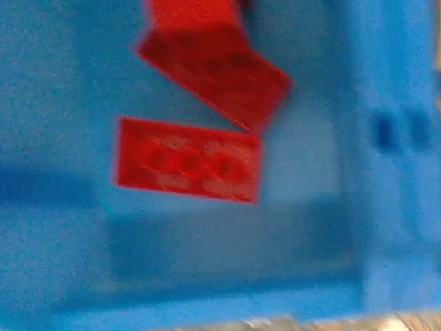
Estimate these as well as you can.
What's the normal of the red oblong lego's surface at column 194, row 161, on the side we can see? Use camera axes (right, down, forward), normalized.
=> [-0.18, -0.08, -0.98]
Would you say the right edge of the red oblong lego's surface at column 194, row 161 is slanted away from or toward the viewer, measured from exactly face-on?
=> toward
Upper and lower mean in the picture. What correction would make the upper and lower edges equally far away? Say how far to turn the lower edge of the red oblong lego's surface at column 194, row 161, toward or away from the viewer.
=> turn it 5 degrees away from the viewer
